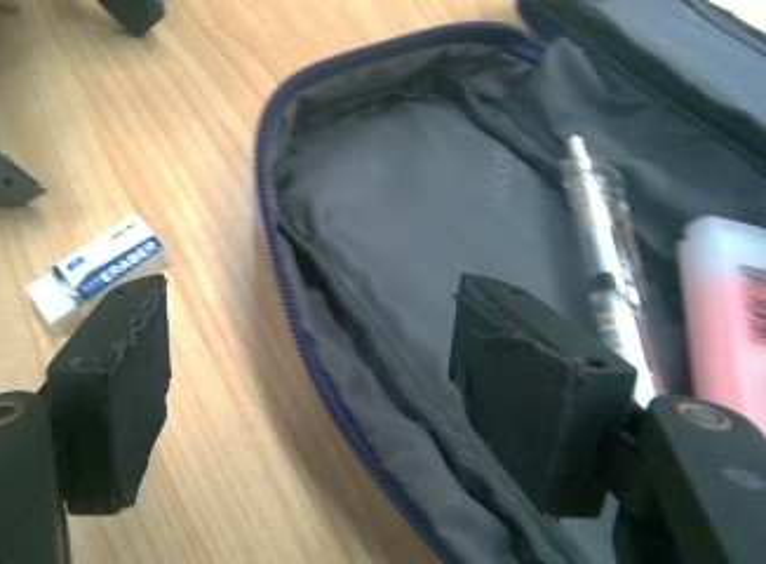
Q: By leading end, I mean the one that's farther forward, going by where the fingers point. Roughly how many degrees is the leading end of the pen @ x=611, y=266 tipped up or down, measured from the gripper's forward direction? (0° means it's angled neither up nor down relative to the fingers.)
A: Up by 50 degrees.
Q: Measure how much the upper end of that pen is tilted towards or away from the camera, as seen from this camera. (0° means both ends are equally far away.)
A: Away from the camera by 22 degrees.
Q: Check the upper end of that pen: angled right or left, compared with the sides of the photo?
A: Left.
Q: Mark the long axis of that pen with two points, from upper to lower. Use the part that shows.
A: x=580, y=133 and x=643, y=405
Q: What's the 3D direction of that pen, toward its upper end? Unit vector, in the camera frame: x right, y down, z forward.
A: [-0.04, -0.93, 0.37]
